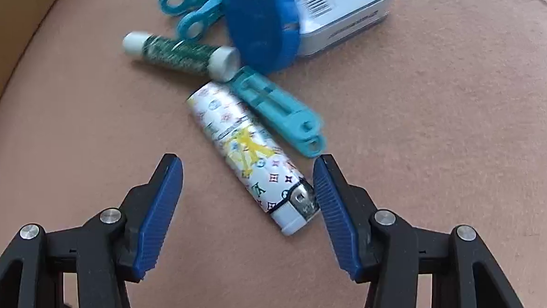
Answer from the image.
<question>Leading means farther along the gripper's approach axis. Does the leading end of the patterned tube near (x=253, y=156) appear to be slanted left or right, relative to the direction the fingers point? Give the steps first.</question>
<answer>Ends: upper (x=201, y=88); lower (x=308, y=222)
Axis, lower to upper (right, down, forward): x=-0.62, y=-0.76, z=0.19
Fingers: x=-0.09, y=-0.48, z=0.88
Result: left</answer>
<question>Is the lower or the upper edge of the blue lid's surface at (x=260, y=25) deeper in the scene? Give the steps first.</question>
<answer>Normal (right, down, forward): x=-0.73, y=0.41, z=-0.55
Result: lower</answer>
